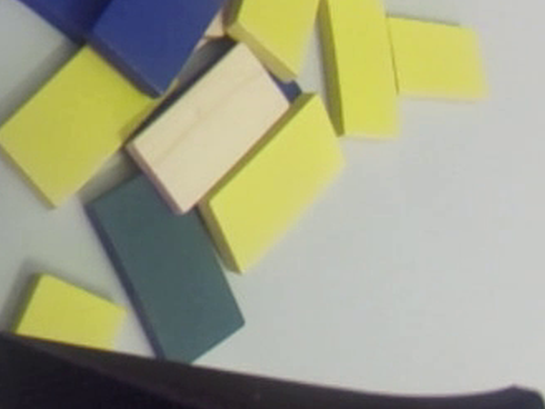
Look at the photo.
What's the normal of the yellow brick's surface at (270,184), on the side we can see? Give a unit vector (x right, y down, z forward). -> (0.61, 0.03, -0.79)
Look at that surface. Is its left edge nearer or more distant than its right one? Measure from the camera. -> nearer
